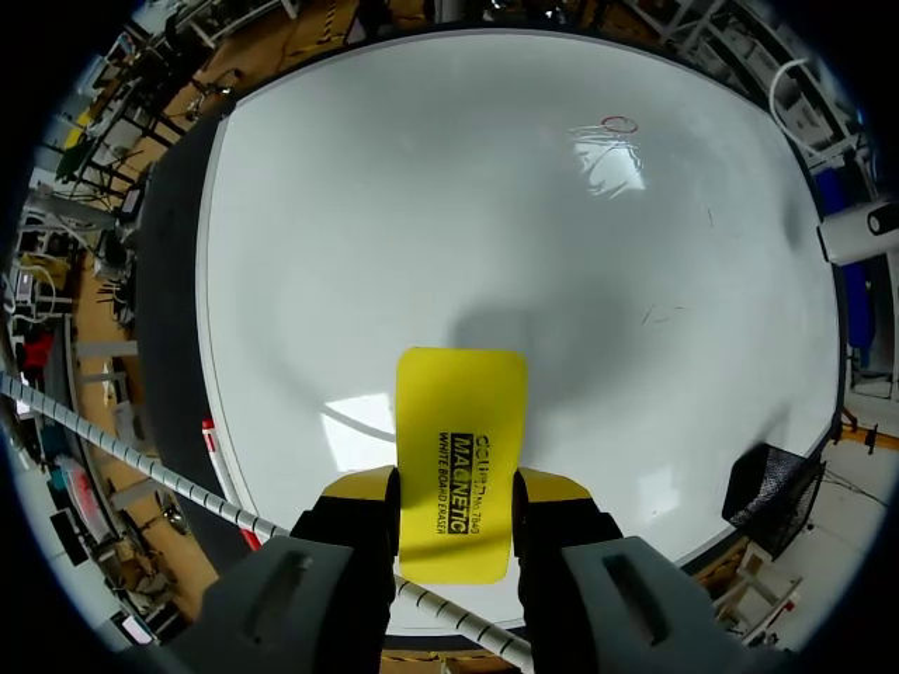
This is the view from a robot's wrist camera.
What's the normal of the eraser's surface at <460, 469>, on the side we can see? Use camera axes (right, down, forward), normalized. (-0.06, -0.10, -0.99)
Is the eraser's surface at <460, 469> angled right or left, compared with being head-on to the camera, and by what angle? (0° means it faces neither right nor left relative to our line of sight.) 1 degree left.
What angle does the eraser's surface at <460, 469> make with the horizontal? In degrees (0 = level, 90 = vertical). 6 degrees.
